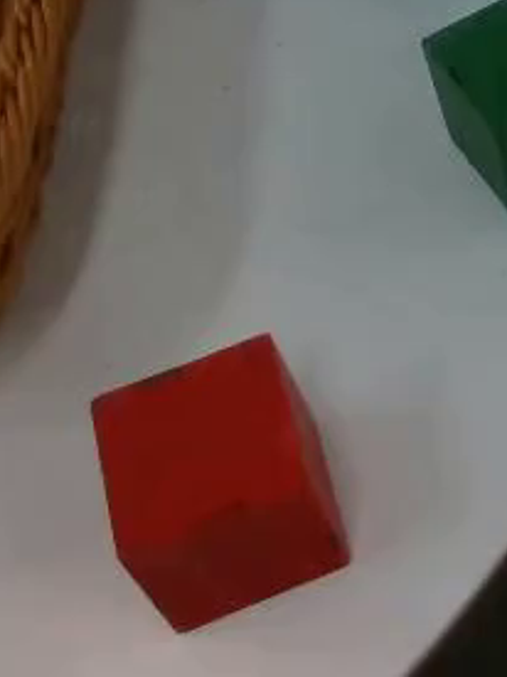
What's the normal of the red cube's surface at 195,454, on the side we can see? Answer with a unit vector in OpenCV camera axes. x=-0.26, y=-0.56, z=-0.79
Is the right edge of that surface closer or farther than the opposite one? Closer.
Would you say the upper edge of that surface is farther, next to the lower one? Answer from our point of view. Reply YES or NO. YES
